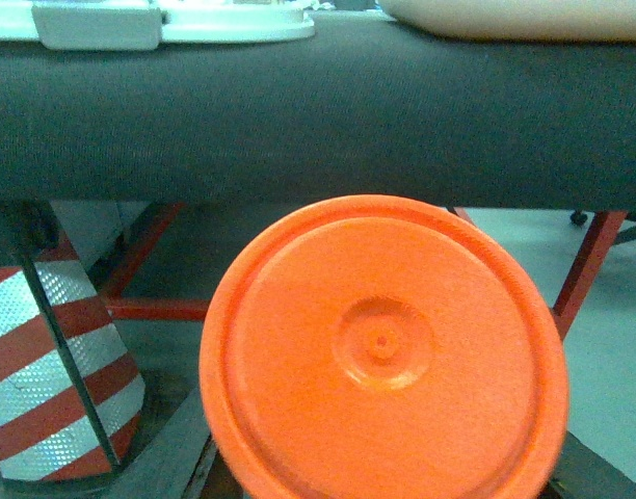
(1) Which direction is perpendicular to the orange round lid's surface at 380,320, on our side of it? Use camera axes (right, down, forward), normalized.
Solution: [0.00, -0.09, -1.00]
